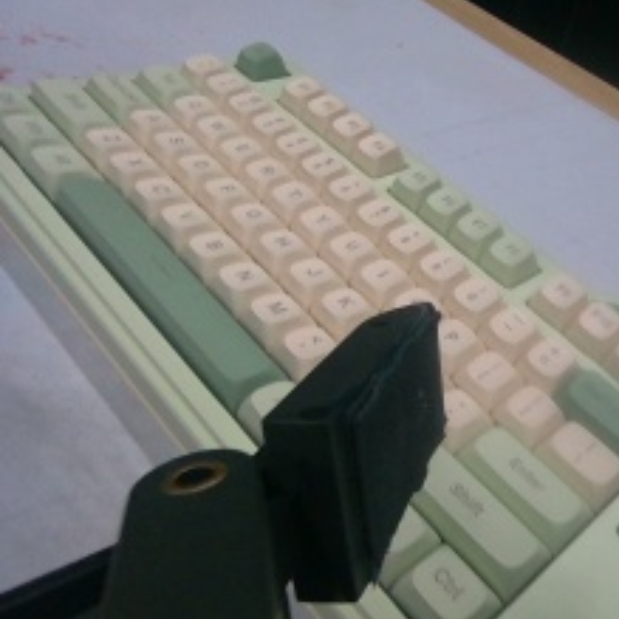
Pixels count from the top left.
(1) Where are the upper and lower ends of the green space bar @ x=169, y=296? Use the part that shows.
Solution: x=67, y=178 and x=256, y=397
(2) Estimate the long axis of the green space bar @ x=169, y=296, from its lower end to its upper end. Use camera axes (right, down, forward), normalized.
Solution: x=-0.53, y=-0.59, z=0.62
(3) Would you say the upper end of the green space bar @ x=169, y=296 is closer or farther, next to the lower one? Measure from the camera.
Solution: Farther.
